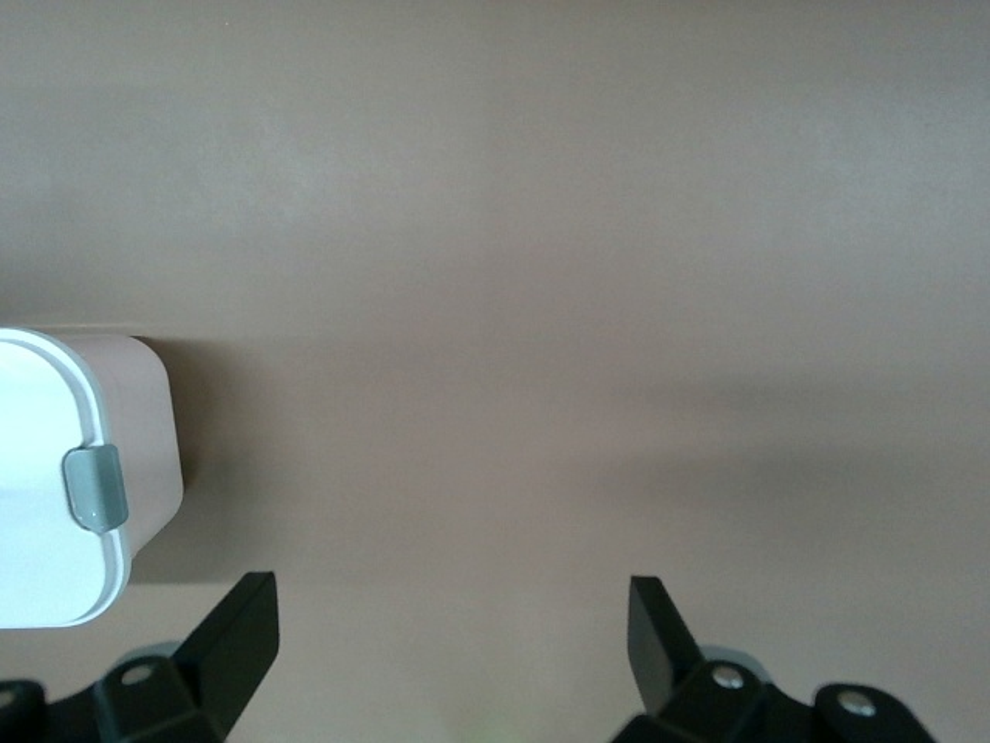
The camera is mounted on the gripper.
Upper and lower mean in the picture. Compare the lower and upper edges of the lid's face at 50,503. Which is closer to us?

Upper

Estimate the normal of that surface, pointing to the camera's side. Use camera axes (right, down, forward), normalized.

(-0.03, 0.19, -0.98)

